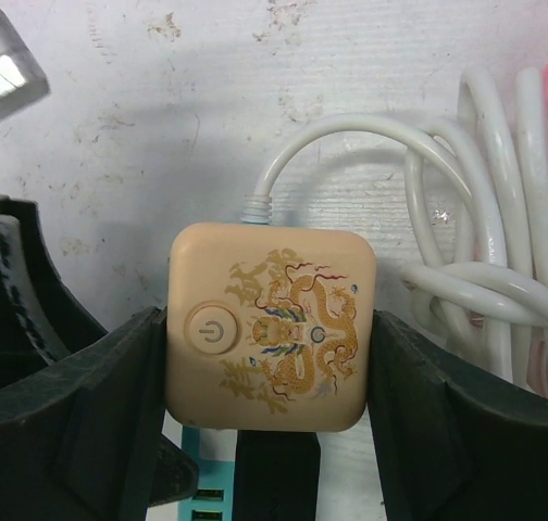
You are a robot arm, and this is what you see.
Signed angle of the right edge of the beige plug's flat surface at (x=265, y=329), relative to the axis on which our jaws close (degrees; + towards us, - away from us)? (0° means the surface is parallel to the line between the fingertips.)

-1

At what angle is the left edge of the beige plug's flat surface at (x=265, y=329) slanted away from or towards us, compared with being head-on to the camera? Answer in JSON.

{"direction": "towards", "degrees": 1}

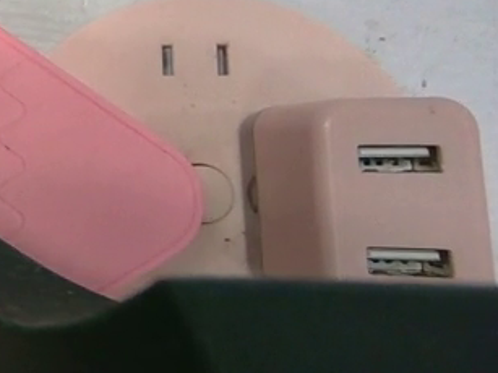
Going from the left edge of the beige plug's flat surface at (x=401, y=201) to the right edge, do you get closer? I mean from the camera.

no

